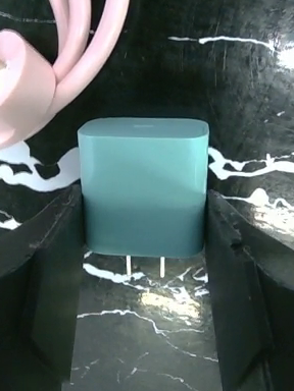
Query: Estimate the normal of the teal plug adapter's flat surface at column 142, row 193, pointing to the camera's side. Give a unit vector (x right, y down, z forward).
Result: [-0.07, 0.37, -0.93]
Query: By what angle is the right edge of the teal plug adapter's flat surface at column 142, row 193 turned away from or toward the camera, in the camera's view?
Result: Toward by 5°
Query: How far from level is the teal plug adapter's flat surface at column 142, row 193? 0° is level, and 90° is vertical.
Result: 3°
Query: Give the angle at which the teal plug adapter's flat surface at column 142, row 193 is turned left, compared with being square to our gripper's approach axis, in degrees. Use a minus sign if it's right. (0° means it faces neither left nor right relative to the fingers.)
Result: 4
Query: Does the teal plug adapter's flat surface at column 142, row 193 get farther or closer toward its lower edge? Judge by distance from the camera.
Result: Farther
